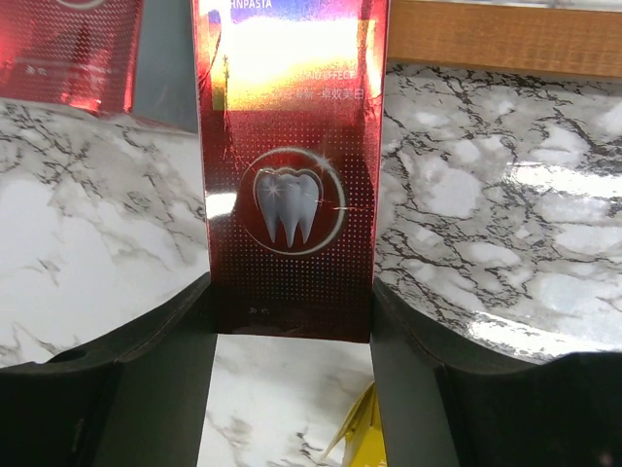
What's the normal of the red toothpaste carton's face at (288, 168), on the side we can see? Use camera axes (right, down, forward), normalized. [-0.10, 0.27, -0.96]
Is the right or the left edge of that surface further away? The left edge.
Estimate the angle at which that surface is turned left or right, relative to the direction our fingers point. Left by 6°.
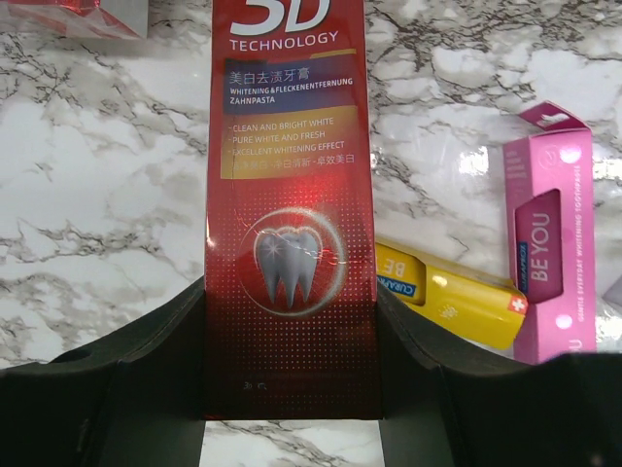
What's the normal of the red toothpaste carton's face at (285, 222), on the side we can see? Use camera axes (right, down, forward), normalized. [-0.08, -0.17, -0.98]
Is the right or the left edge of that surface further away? The left edge.
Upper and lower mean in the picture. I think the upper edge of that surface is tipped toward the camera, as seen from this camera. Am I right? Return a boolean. False
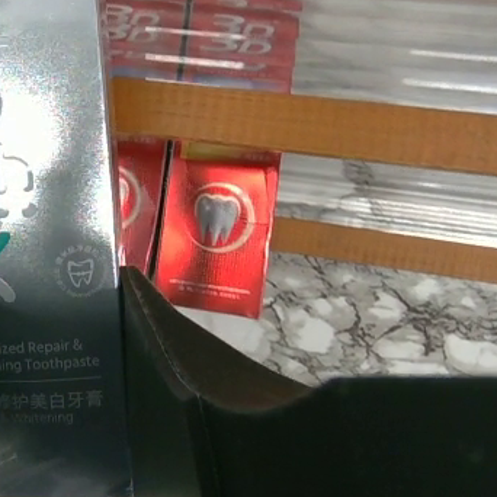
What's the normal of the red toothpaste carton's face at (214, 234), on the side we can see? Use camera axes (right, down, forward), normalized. [0.11, 0.05, -0.99]
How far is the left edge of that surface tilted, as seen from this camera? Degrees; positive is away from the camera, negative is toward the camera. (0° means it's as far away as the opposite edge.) -3
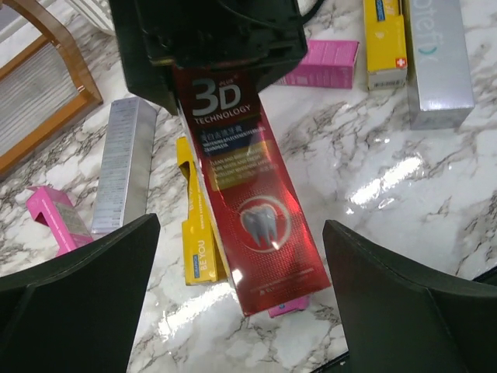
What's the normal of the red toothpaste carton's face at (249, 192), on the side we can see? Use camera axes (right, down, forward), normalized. [0.07, -0.29, -0.95]
